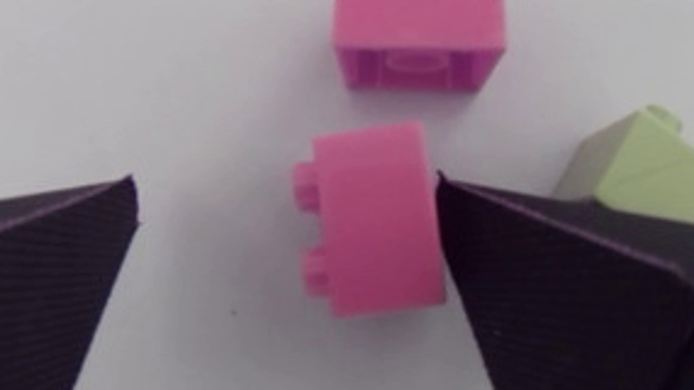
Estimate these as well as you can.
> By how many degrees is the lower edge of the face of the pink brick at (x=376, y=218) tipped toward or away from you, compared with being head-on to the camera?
toward by 1 degree
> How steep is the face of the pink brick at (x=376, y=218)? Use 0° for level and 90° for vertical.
1 degree
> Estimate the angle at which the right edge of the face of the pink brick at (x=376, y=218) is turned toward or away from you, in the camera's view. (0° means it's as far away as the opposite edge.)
toward by 2 degrees
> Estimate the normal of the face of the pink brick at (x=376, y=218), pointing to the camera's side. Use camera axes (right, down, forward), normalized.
(-0.09, -0.06, -0.99)
